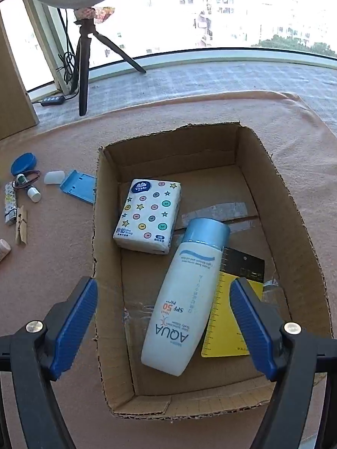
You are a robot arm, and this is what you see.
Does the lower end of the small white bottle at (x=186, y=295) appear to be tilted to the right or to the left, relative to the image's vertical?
To the left
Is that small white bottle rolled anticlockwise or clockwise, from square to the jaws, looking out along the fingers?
Clockwise
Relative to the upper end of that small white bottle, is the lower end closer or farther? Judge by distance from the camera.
Closer
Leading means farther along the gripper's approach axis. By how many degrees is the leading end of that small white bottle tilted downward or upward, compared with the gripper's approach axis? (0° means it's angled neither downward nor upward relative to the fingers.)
47 degrees upward
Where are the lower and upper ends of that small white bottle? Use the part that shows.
(x=158, y=370) and (x=211, y=219)
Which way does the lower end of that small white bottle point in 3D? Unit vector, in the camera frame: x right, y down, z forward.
x=-0.34, y=0.83, z=-0.44
